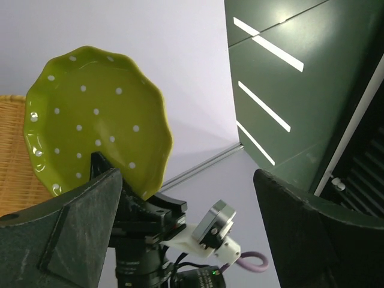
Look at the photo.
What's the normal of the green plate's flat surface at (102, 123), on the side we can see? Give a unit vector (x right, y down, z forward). (-0.28, 0.06, -0.96)
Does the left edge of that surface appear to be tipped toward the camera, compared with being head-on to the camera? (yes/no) No.
